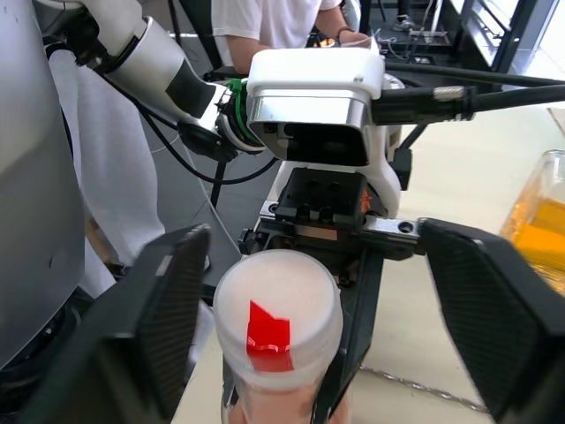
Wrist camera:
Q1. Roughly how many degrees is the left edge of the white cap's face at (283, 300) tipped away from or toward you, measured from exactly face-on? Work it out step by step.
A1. Normal (right, down, forward): x=-0.04, y=-0.76, z=-0.65
Result: 3° away

